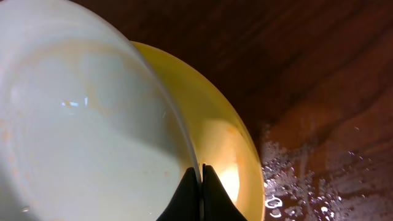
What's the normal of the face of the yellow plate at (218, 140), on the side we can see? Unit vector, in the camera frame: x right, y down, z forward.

[-0.18, 0.19, -0.97]

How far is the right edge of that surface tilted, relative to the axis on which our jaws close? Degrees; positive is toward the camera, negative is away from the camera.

11

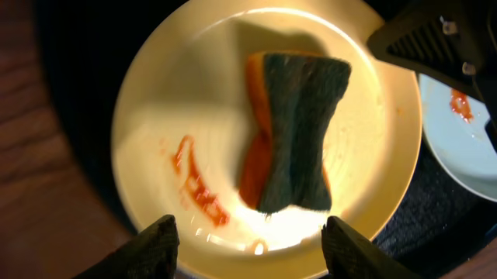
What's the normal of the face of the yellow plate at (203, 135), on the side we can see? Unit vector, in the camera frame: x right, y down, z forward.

[0.19, 0.20, -0.96]

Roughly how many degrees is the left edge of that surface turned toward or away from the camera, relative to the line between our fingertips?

Toward by 12°

